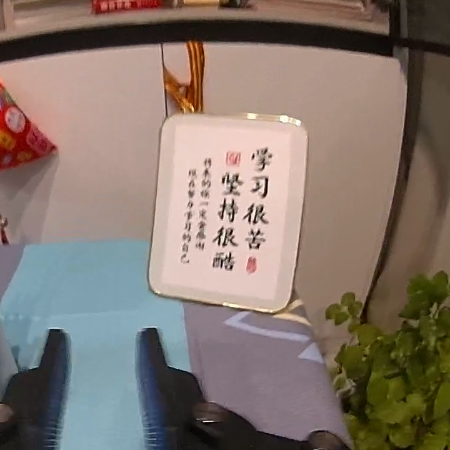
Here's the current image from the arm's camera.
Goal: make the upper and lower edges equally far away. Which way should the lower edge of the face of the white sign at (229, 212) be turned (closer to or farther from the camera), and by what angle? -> 0 degrees
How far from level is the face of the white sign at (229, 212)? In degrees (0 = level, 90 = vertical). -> 65 degrees
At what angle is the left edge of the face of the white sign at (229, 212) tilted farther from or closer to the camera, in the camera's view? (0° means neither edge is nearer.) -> farther by 6 degrees
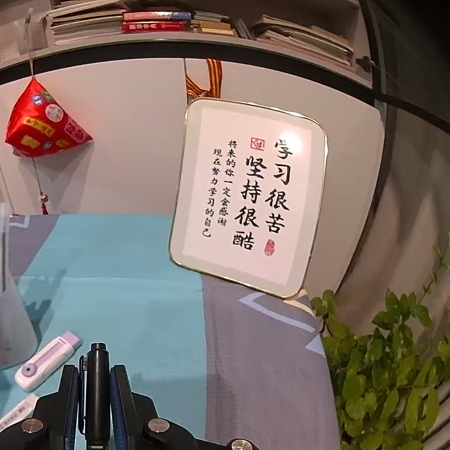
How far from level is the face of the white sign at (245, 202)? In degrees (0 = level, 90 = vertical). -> 65 degrees
